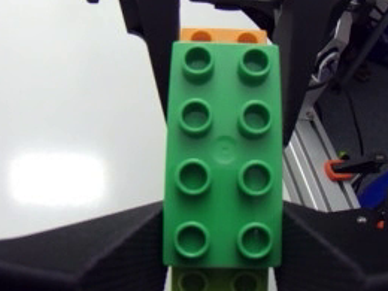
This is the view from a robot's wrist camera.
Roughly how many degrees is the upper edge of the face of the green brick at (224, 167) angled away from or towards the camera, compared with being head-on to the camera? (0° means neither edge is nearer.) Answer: 7 degrees away
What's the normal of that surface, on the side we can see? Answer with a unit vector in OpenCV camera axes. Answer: (-0.08, -0.18, -0.98)
